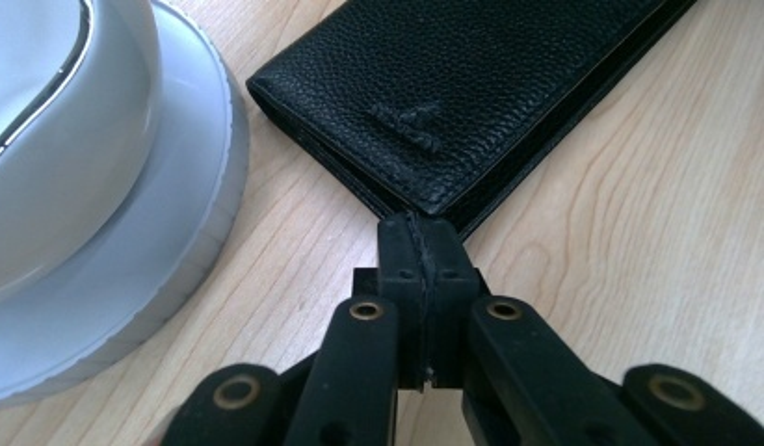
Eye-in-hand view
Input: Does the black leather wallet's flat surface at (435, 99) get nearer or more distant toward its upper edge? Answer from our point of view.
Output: more distant
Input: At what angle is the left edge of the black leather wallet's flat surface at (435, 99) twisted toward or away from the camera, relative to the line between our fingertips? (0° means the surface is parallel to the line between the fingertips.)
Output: 6 degrees away
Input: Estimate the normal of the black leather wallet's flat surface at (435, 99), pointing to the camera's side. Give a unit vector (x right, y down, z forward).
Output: (-0.08, -0.36, -0.93)
